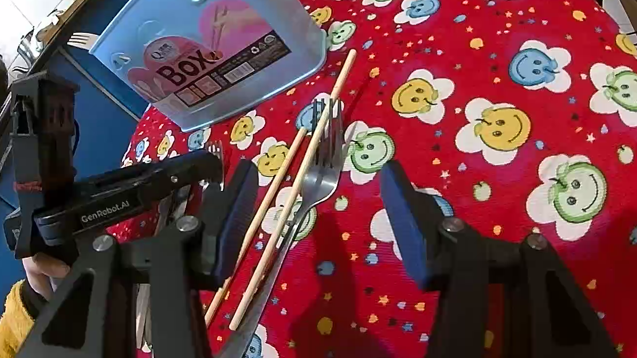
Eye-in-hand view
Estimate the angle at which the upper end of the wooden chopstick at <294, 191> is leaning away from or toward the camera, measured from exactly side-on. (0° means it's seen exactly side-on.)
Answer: Away by 4°.
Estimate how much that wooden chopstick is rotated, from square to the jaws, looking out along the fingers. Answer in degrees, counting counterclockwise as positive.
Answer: -27
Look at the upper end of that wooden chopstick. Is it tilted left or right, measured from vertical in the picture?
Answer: Right.
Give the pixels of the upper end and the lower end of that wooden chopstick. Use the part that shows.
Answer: <352, 49> and <233, 330>
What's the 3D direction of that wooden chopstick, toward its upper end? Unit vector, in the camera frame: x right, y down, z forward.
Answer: (0.37, -0.92, 0.12)
